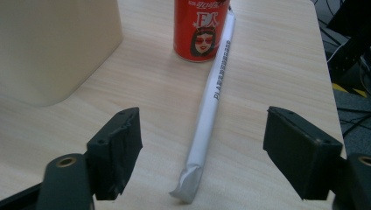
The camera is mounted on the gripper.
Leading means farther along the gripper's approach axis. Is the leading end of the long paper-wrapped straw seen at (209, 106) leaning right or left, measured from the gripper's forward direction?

right

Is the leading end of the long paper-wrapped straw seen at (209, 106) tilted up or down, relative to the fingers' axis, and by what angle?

up by 34°

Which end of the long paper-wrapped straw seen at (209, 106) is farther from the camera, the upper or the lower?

the upper end

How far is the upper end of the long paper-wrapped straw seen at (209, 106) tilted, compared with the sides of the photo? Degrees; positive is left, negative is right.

-14

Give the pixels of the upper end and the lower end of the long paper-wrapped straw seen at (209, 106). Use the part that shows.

(233, 8) and (184, 202)

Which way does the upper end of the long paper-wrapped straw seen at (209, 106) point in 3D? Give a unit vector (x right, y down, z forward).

x=0.27, y=-0.76, z=0.59

